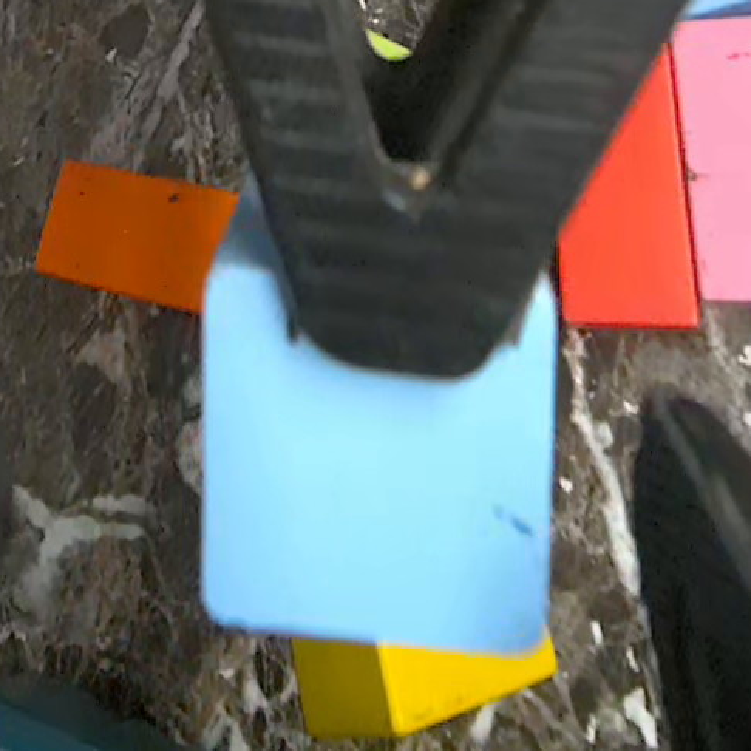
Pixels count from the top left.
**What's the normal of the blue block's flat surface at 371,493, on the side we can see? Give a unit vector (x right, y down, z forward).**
x=-0.12, y=0.45, z=-0.88

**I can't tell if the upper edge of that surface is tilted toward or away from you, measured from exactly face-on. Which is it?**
toward

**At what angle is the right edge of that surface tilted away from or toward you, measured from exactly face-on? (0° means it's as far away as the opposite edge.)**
toward by 9 degrees

